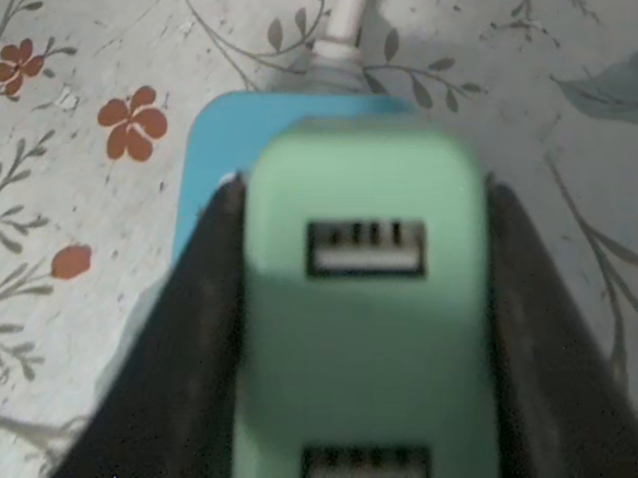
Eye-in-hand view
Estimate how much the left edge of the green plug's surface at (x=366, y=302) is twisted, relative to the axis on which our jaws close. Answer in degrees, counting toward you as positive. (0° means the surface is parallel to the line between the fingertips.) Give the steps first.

Normal (right, down, forward): (-0.07, 0.16, -0.98)
Line between the fingertips: (1.00, 0.01, -0.05)
Result: -1

